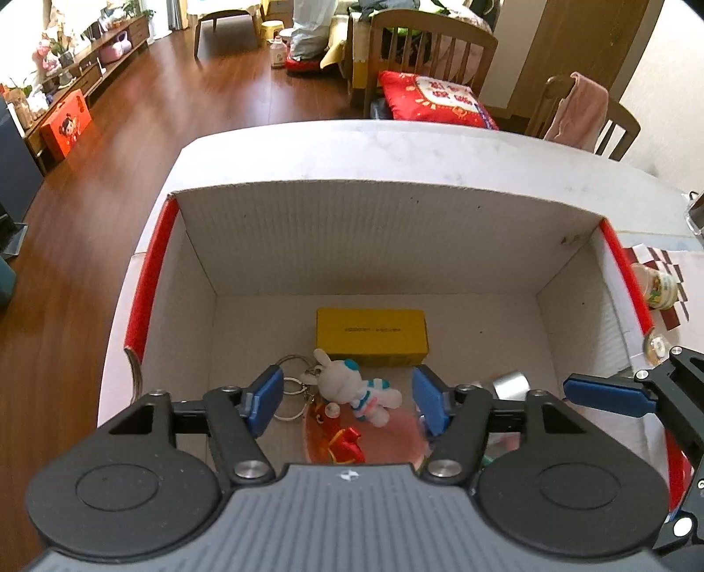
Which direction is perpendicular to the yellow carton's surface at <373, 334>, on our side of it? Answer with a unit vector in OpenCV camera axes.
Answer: [0.09, -0.40, -0.91]
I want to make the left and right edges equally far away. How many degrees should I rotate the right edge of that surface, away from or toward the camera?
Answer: turn it toward the camera by 9°
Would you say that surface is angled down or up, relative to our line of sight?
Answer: up
